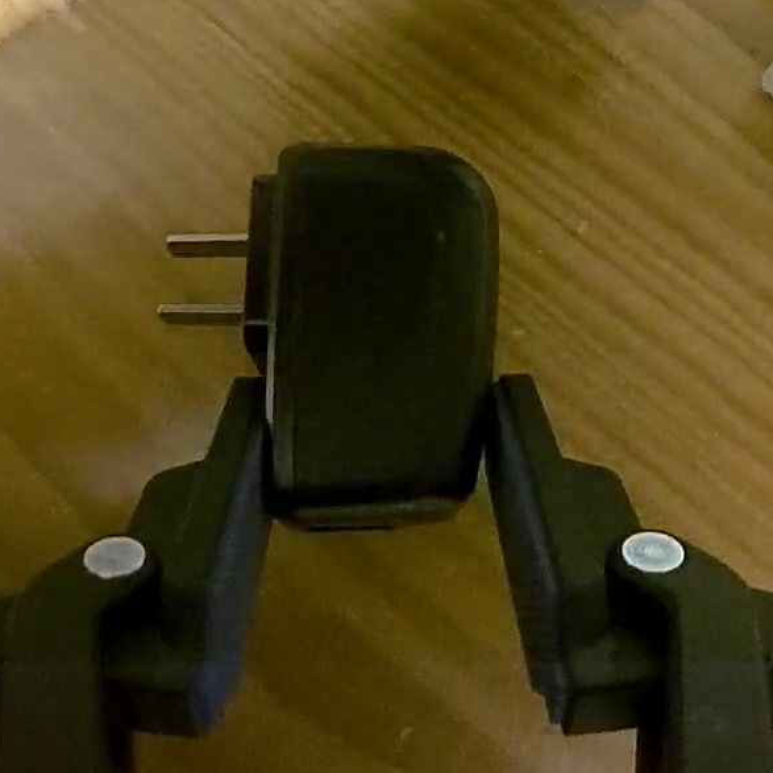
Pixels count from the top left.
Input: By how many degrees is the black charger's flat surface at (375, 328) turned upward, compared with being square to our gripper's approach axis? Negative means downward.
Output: 33
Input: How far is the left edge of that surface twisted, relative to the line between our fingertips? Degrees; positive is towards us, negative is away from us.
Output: 3
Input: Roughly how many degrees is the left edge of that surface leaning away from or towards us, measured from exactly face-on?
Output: towards us by 3°
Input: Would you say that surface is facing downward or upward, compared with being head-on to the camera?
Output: upward
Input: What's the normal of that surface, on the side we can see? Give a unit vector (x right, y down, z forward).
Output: x=0.06, y=-0.08, z=-1.00
